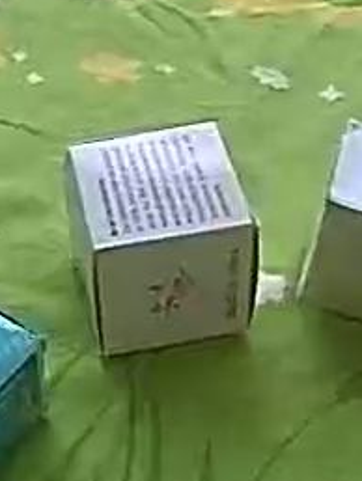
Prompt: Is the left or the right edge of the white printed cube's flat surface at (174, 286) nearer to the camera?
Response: Left.

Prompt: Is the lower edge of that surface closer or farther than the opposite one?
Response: Farther.

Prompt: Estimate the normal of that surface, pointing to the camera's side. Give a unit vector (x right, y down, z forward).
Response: x=0.21, y=0.68, z=-0.70

